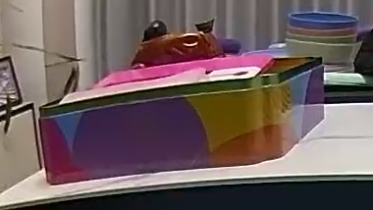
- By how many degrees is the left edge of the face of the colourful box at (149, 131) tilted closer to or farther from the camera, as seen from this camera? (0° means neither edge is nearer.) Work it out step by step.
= Normal (right, down, forward): (-0.38, 0.14, -0.91)
Result: Farther by 26°
